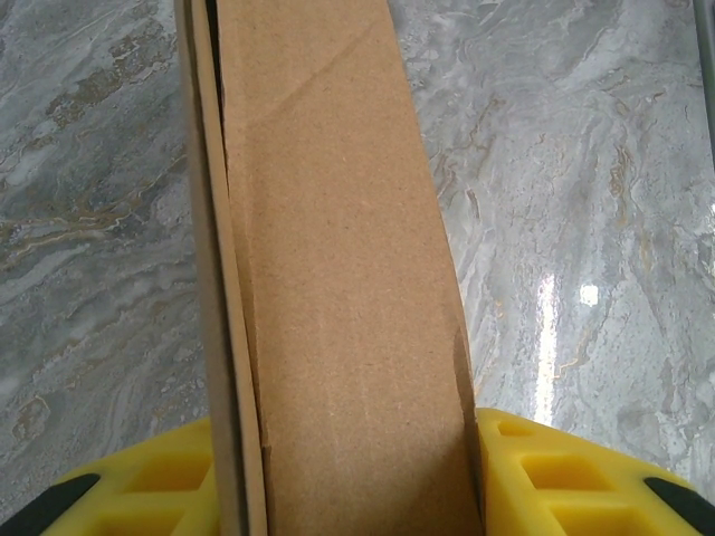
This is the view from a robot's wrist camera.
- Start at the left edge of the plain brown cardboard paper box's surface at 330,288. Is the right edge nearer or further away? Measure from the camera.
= Further away.
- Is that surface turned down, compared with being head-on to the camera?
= No.
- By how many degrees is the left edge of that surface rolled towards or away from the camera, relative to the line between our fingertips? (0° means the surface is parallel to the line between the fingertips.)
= Towards by 18 degrees.
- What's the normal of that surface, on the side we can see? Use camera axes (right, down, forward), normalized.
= [0.28, -0.28, -0.92]
